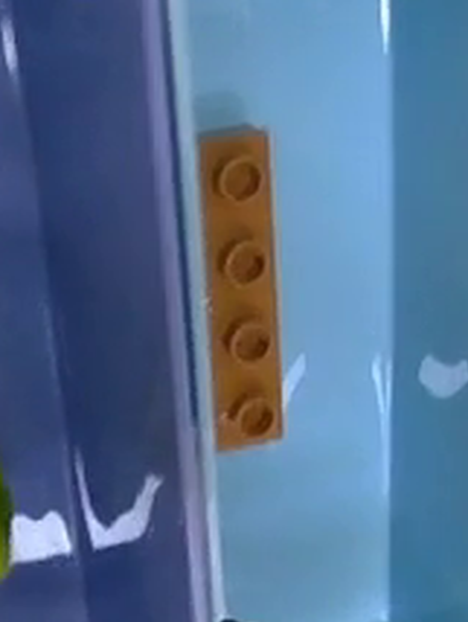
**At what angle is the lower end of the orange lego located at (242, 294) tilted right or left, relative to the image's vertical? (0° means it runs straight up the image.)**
2 degrees right

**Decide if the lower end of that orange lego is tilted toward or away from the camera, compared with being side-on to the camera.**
Away from the camera

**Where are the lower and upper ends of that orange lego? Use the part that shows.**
(249, 450) and (235, 130)

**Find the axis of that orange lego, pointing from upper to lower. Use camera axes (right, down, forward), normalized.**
(0.06, 0.97, 0.23)

